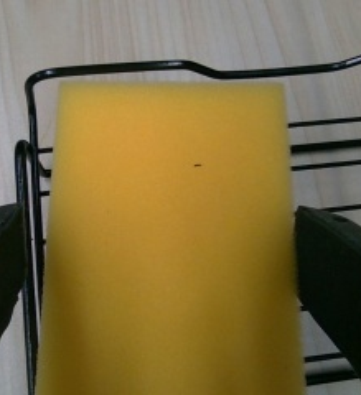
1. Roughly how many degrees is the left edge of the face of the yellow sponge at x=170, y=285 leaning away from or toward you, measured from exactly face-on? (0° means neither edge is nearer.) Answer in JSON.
{"direction": "toward", "degrees": 10}
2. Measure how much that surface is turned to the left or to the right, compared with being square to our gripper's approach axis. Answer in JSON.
{"direction": "right", "degrees": 2}
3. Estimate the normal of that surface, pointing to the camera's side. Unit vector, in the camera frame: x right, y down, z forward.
(0.21, -0.13, -0.97)
